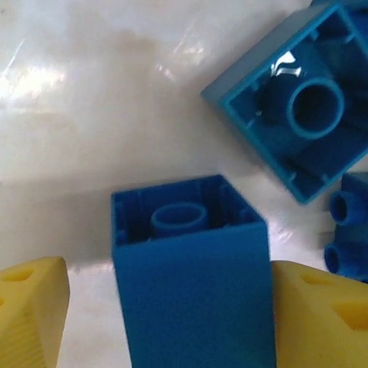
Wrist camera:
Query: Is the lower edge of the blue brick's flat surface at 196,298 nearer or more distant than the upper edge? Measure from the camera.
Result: More distant
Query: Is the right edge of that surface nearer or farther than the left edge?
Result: Farther
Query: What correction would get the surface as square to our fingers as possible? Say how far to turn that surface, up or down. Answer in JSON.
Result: {"turn": "down", "degrees": 16}
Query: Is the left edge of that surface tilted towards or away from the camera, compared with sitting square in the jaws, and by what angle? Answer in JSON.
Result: {"direction": "towards", "degrees": 6}
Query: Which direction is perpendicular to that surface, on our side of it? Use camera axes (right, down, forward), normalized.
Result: [0.14, 0.28, -0.95]
